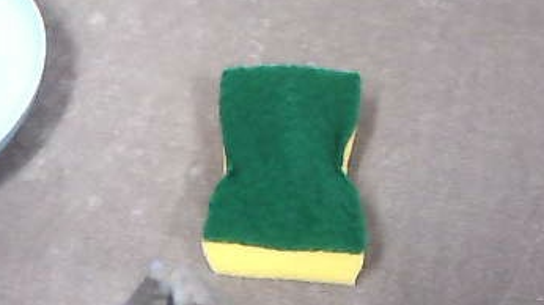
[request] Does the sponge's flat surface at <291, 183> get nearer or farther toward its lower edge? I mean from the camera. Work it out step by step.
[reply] Normal (right, down, forward): [0.02, -0.57, -0.82]
Result: nearer
